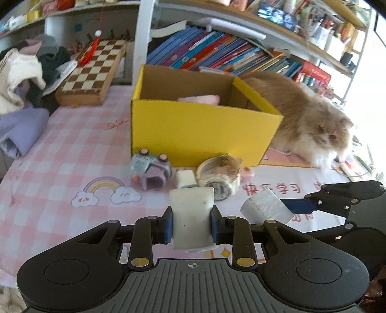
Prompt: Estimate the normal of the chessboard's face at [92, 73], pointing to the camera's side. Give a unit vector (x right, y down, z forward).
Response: [0.21, -0.39, -0.89]

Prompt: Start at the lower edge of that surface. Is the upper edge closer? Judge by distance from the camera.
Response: nope

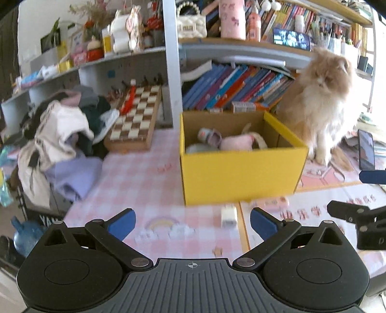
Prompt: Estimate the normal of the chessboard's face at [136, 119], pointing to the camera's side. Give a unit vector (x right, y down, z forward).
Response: [-0.05, -0.54, -0.84]

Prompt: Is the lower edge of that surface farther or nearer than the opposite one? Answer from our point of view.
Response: nearer

